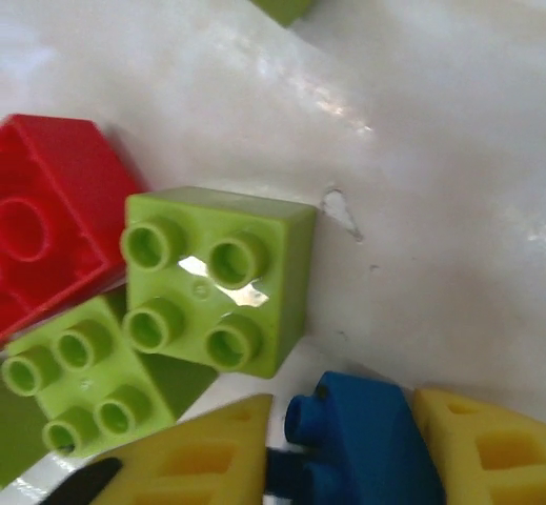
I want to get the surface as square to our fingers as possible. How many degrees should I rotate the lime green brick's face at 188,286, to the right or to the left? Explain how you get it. Normal (right, down, forward): [-0.34, 0.20, -0.92]
Fingers: [0.13, -0.43, 0.90]
Result: turn it 12 degrees right
